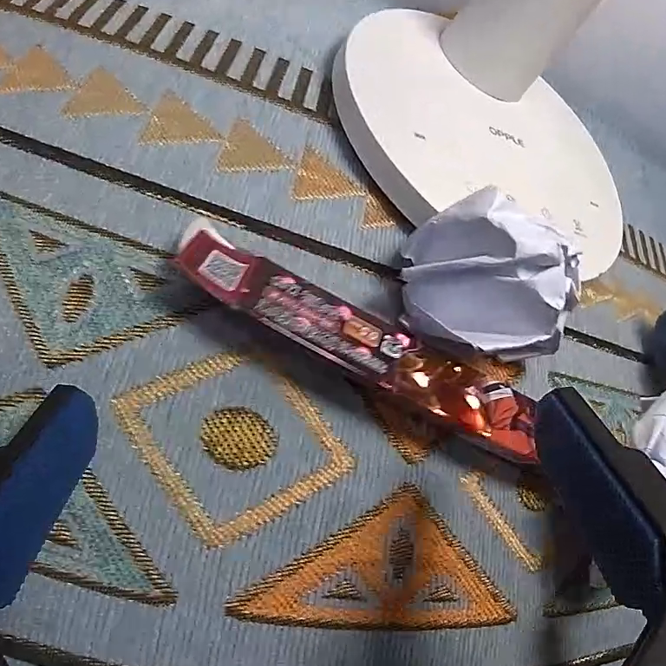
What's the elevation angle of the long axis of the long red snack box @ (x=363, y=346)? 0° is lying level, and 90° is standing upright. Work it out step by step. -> Ends: right (x=547, y=446); left (x=181, y=240)
Axis, left to right (right, down, forward): (0.83, 0.48, 0.27)
Up: (0.42, -0.38, -0.83)
Result: 3°
